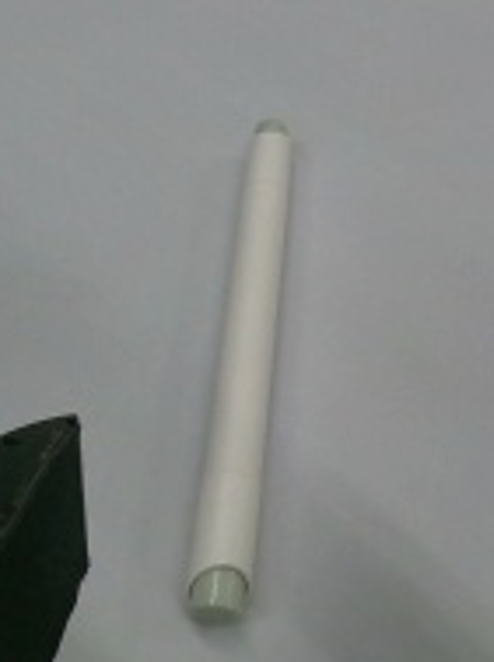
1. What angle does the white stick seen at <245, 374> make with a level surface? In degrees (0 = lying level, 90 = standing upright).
0°
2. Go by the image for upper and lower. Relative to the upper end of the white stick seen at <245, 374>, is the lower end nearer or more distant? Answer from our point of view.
Nearer
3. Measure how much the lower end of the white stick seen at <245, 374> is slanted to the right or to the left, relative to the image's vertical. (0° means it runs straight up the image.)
Left by 6°
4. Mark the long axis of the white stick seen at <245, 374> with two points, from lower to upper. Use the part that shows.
<217, 619> and <274, 121>
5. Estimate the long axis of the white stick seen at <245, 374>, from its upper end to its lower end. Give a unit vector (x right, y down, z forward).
(-0.09, 0.76, -0.64)
